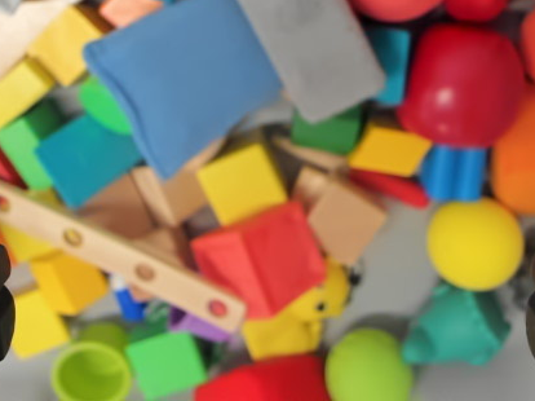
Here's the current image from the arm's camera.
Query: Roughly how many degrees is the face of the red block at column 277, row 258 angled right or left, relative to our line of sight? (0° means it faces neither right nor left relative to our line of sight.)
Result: Right by 35 degrees
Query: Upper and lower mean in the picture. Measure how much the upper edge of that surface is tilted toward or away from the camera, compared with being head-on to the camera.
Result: Away from the camera by 7 degrees
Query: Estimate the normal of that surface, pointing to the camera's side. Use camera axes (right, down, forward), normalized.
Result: [0.55, -0.16, -0.82]
